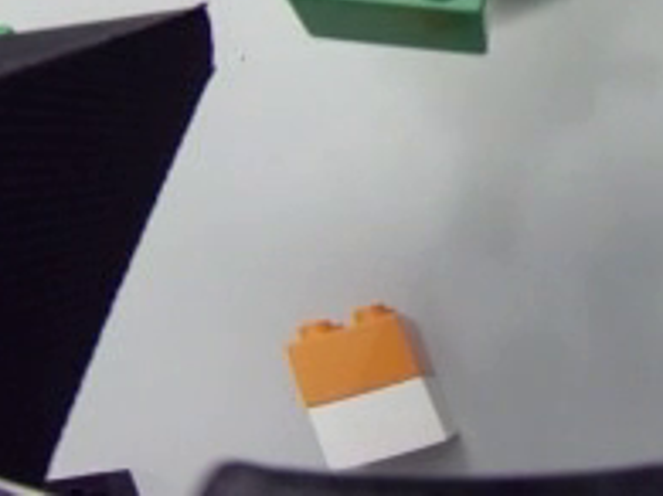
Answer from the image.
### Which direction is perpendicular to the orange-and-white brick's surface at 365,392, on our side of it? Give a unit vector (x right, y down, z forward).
x=-0.24, y=-0.15, z=-0.96

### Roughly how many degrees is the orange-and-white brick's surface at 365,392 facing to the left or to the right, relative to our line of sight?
12 deg left

